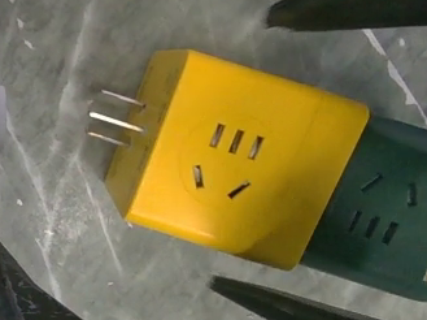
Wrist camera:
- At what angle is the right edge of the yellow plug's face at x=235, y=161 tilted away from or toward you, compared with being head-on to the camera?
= Away by 20°.
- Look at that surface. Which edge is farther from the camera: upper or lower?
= Lower.
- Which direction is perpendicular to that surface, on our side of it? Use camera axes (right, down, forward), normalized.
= x=0.30, y=0.20, z=-0.93
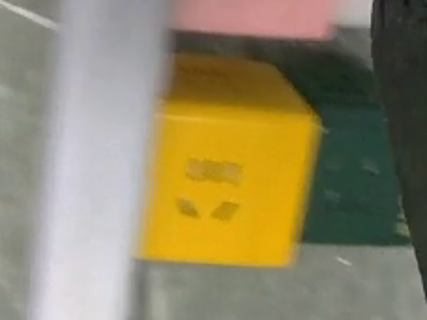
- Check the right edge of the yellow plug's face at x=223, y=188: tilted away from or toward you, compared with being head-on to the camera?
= Away.
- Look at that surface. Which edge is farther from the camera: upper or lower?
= Lower.
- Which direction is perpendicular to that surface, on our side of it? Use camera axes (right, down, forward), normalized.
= x=0.16, y=0.44, z=-0.89
